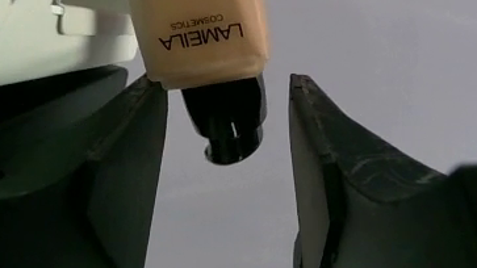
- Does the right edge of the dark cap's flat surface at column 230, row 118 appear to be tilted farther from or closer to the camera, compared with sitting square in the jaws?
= farther from the camera
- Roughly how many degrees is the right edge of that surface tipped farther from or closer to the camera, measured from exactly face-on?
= farther from the camera by 12 deg
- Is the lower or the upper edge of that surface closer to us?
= the upper edge
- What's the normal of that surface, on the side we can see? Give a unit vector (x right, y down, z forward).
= [0.18, 0.57, -0.80]
